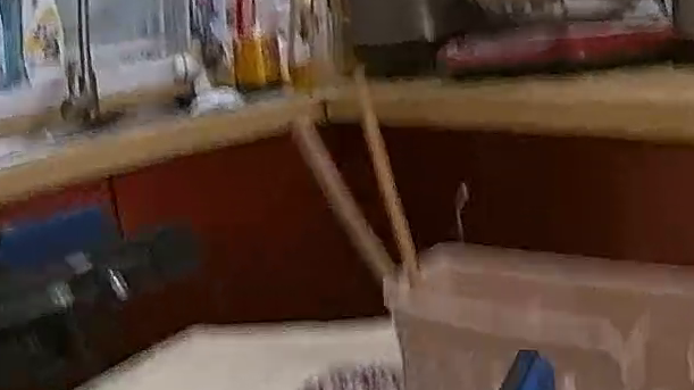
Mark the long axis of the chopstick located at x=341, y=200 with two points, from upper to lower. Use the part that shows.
x=295, y=119 and x=389, y=279
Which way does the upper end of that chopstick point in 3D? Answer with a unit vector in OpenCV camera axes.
(-0.52, -0.84, -0.14)
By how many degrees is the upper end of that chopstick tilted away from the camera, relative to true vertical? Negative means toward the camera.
3
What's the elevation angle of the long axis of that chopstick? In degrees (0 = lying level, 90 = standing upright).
67°
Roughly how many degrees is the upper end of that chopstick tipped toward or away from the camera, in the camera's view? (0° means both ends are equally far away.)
Toward by 8°
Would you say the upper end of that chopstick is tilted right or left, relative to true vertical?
Left
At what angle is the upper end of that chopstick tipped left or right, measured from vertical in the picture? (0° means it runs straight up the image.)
Left by 30°
